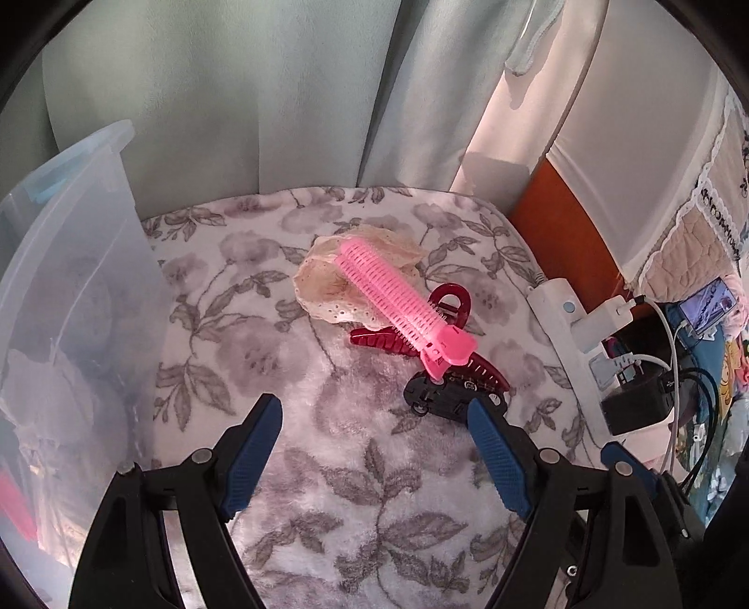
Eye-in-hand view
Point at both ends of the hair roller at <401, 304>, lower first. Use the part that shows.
<460, 368> and <340, 241>
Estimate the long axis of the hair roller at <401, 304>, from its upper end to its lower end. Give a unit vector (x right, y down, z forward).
(0.68, 0.72, -0.15)
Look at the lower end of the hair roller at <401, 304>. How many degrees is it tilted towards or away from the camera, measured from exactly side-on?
5 degrees towards.
